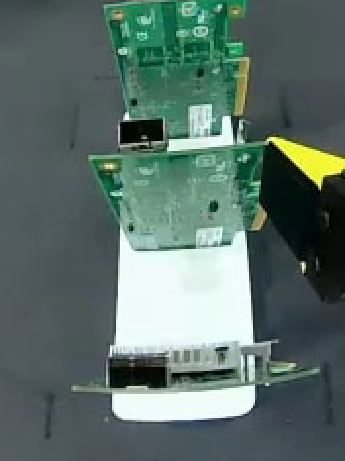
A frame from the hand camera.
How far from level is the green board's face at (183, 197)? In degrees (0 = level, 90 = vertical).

89 deg

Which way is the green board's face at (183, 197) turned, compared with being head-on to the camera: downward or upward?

Down

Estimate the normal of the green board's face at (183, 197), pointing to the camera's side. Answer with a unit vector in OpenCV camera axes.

(0.03, 0.95, -0.30)

